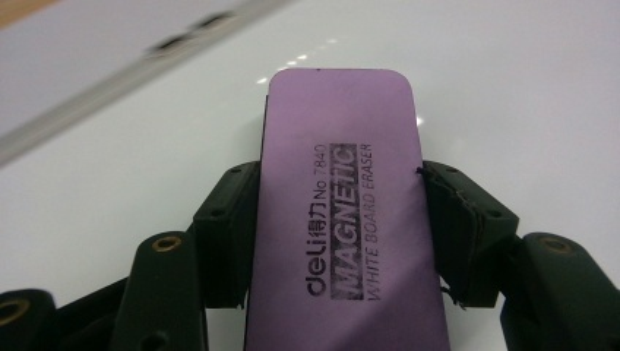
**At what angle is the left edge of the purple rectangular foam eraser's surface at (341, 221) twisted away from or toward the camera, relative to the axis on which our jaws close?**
Toward the camera by 1 degree.

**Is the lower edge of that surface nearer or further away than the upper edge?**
Nearer.

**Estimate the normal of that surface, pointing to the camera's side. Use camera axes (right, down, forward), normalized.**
x=0.02, y=-0.41, z=-0.91

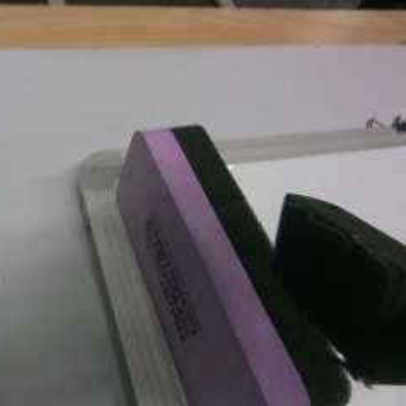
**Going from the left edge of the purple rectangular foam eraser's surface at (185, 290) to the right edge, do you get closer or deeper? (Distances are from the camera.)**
Closer.

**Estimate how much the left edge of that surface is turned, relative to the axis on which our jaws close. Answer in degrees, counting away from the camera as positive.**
71

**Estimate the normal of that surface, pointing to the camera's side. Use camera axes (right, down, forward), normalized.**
x=-0.83, y=0.12, z=-0.54

